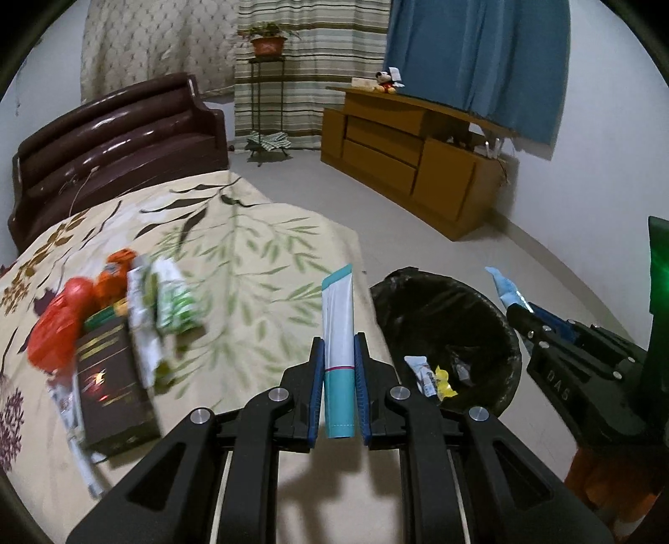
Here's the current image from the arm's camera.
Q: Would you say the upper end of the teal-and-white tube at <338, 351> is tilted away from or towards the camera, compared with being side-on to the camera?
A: Away
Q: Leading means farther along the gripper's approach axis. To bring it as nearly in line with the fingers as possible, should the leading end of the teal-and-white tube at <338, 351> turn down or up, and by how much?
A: Turn it 34° down
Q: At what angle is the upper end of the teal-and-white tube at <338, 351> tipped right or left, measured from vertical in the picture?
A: 3° left
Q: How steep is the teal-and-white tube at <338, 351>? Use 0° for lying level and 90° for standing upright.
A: 3°
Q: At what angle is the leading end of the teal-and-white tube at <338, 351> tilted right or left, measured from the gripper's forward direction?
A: 3° left
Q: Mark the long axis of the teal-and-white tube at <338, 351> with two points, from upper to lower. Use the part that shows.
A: <334, 264> and <342, 437>
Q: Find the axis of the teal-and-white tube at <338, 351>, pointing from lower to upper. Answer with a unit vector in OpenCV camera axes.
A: x=-0.03, y=-0.73, z=0.68
